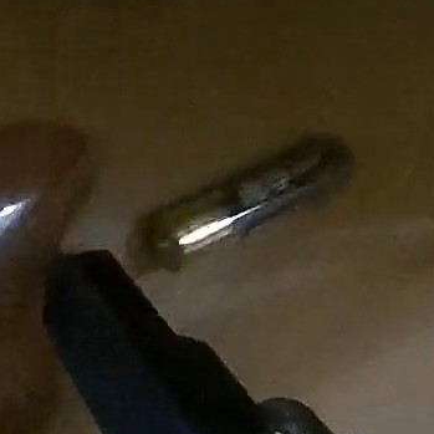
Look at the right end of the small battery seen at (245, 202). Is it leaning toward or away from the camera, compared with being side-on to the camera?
away
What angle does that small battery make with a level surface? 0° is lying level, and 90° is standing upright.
3°
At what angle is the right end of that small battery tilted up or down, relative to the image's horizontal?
up by 26°
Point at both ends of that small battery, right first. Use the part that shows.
(349, 148) and (138, 251)
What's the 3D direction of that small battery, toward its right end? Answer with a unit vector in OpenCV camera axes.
(0.77, -0.32, 0.55)
